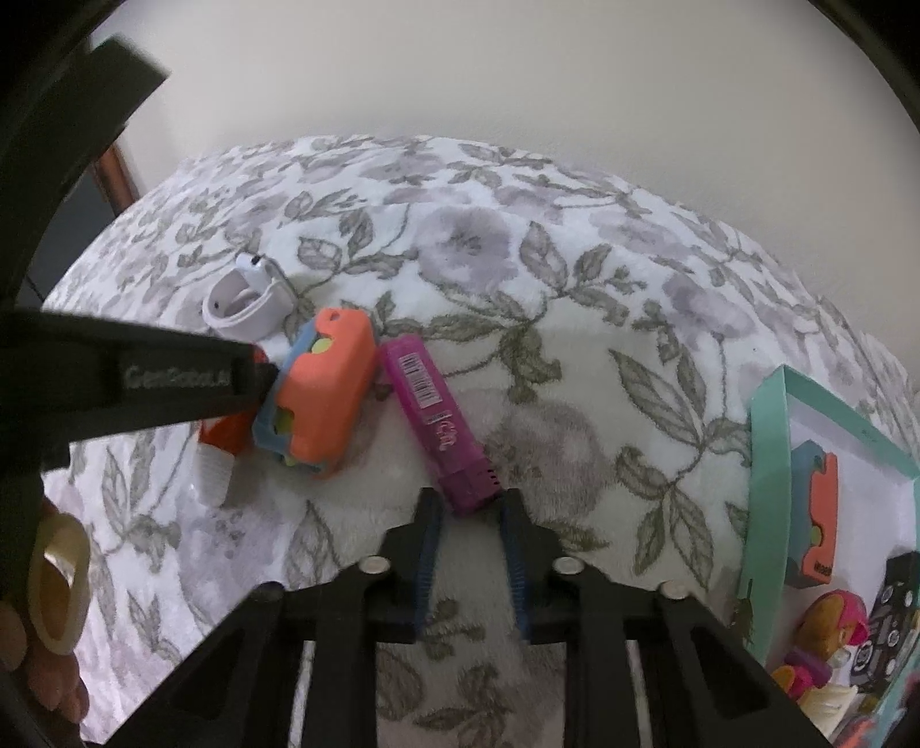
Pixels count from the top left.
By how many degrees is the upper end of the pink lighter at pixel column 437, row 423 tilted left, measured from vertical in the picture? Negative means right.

27

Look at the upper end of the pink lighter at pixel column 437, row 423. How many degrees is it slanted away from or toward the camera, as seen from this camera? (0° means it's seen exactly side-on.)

Away by 23 degrees

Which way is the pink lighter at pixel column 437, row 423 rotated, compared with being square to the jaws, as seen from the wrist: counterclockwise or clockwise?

Counterclockwise

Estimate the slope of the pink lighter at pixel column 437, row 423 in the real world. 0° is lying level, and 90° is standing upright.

3 degrees

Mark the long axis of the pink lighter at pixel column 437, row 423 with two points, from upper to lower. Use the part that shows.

column 395, row 337 and column 481, row 507

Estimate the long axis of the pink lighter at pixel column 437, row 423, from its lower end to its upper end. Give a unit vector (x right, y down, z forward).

[-0.44, -0.77, 0.45]

